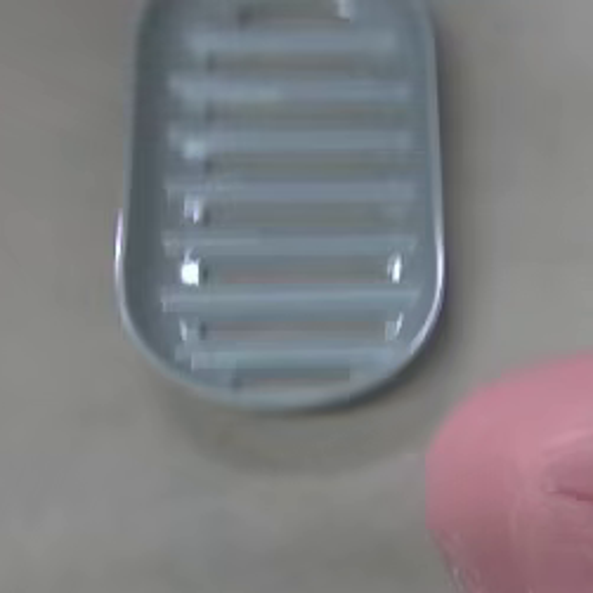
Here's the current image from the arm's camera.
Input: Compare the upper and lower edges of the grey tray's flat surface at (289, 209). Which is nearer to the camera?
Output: Lower
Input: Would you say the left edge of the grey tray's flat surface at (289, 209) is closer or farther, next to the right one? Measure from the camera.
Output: Farther
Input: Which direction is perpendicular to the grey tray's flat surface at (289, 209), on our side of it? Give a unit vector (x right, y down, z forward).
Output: x=-0.22, y=-0.50, z=-0.84
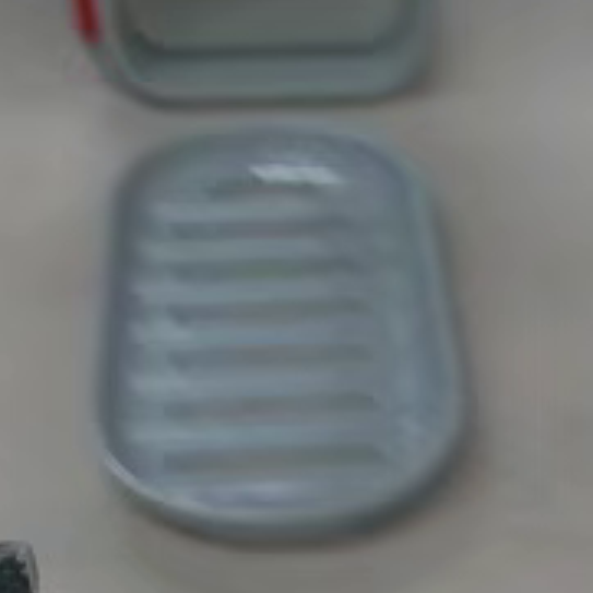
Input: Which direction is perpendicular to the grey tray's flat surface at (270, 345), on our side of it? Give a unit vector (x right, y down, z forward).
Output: x=-0.05, y=-0.76, z=-0.65
